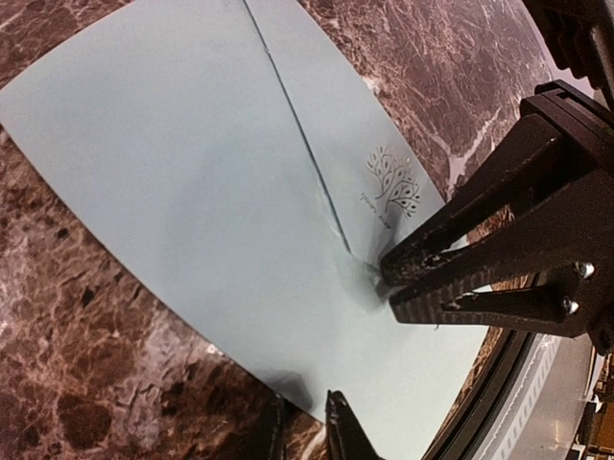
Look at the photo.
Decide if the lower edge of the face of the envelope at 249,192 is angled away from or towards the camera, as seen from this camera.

Towards.

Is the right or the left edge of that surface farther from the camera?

Right.

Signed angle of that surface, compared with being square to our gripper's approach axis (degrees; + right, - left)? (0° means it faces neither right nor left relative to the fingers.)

35

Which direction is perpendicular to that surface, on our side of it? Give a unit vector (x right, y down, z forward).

(0.53, -0.08, -0.84)

